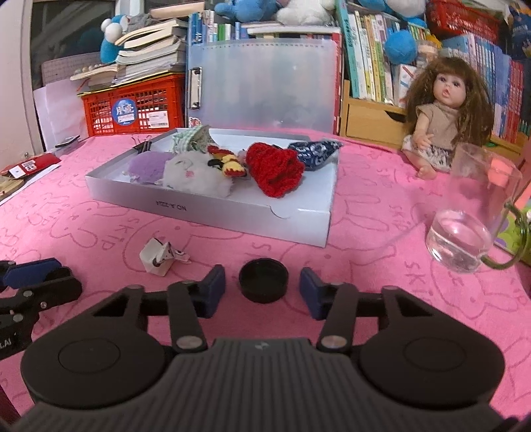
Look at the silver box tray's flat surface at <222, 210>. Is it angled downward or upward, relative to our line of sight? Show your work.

Normal (right, down, forward): x=-0.29, y=0.54, z=-0.79
Result: downward

